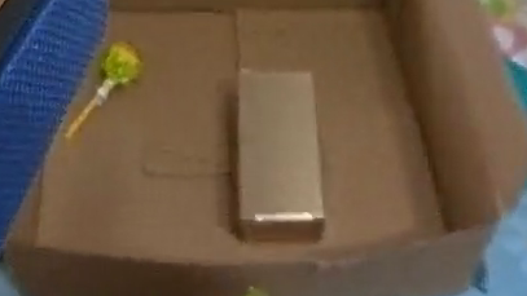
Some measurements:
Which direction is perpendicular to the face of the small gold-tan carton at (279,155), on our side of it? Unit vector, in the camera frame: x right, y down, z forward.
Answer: (-0.02, -0.50, -0.86)
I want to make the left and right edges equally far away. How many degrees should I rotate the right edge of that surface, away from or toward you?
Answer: 0 degrees
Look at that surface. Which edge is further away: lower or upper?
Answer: upper
